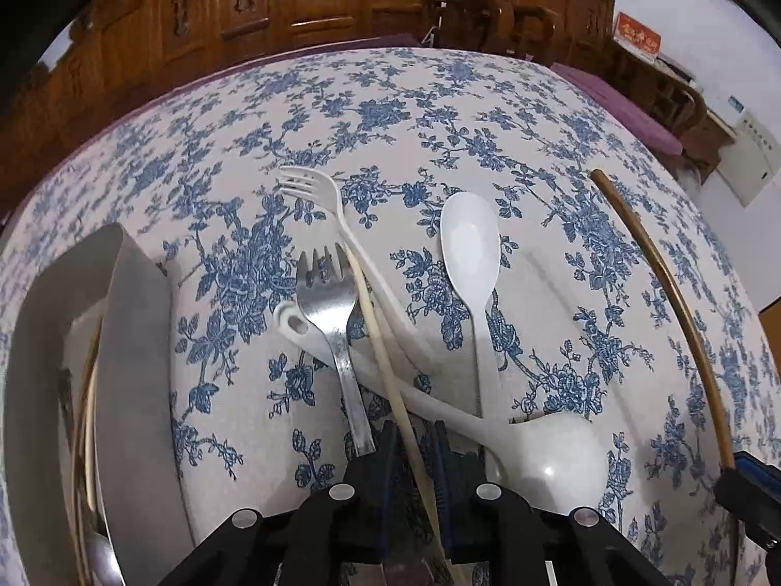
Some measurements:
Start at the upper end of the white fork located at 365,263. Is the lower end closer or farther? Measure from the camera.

Closer.

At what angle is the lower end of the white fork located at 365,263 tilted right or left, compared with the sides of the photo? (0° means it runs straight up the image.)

30 degrees right.

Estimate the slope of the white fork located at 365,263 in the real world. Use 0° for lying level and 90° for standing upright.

0 degrees.

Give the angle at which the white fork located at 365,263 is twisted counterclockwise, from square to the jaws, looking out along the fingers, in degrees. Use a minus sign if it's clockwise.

34

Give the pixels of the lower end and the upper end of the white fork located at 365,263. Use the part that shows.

431,375 and 300,153

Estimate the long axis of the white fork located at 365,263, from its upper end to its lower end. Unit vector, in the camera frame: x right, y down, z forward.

x=0.45, y=0.76, z=-0.47

